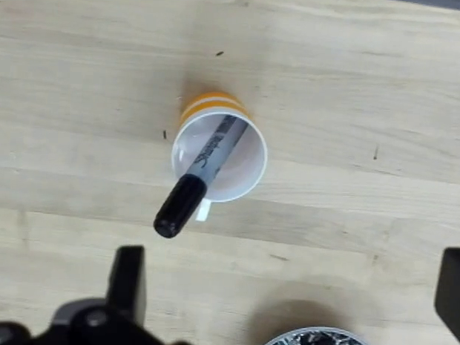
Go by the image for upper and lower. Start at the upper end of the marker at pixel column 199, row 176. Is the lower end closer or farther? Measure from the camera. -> Closer.
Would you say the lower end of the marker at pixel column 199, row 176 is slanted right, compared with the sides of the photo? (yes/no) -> No.
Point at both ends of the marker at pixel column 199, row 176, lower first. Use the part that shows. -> column 160, row 234 and column 239, row 118
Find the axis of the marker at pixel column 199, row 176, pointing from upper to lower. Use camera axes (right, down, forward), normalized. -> (-0.41, 0.64, -0.64)
